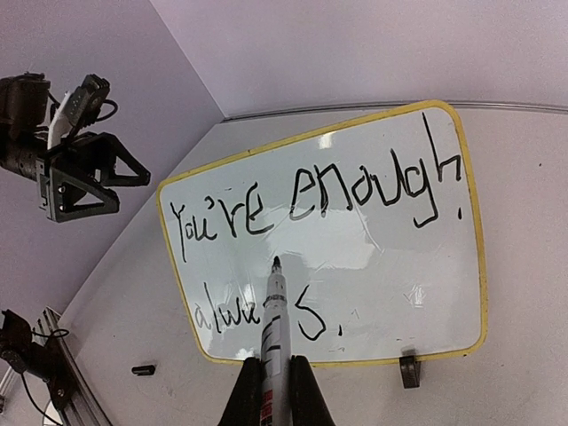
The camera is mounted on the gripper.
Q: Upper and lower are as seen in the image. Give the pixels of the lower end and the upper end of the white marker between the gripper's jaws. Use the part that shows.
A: (274, 425) and (277, 256)
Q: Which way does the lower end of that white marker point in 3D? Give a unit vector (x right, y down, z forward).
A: x=0.01, y=0.45, z=-0.89
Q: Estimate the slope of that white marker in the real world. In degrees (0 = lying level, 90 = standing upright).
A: 16°.
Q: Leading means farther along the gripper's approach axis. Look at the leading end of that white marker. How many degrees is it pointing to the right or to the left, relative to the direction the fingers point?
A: Right by 1°.
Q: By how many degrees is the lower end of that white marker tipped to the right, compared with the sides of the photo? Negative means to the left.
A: -1
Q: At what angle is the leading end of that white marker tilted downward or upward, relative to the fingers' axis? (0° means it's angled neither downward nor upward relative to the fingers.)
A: 0°.
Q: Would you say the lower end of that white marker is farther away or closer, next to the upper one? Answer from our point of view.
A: Closer.
